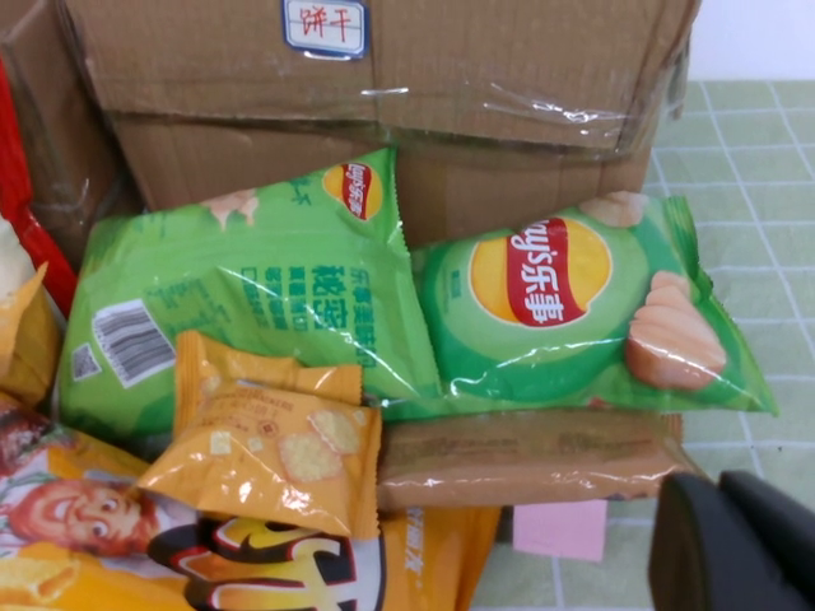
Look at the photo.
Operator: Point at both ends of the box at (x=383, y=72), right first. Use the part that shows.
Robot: (x=686, y=91) and (x=69, y=50)
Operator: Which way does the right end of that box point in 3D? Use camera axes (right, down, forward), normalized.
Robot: x=0.98, y=0.11, z=-0.14
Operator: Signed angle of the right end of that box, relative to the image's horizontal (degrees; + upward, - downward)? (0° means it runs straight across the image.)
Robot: -4
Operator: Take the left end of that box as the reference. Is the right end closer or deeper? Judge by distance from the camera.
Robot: Closer
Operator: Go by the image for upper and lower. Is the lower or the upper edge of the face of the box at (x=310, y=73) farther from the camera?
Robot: Lower
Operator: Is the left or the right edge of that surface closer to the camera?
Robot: Right
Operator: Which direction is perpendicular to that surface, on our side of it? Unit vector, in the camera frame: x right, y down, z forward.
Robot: x=-0.19, y=0.73, z=-0.66
